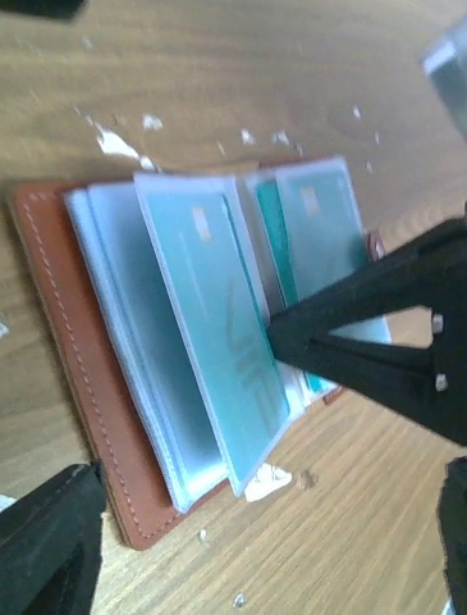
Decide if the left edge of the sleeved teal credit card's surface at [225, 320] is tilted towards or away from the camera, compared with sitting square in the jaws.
Towards.

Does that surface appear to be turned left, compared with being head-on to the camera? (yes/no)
No.

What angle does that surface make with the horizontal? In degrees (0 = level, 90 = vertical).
15 degrees.

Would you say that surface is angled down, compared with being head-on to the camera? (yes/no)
No.

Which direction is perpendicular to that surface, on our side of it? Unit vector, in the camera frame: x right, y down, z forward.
[0.84, -0.21, -0.49]

